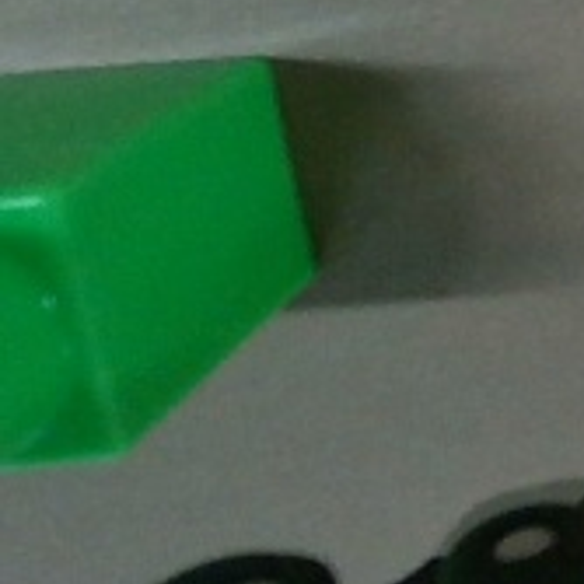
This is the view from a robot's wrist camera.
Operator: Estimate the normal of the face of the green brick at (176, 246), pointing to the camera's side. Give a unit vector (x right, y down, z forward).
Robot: [0.85, -0.08, -0.52]
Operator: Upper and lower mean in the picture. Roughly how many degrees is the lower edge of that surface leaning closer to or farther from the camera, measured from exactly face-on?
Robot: closer by 9°
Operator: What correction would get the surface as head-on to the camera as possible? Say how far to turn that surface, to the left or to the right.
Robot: turn it left by 55°
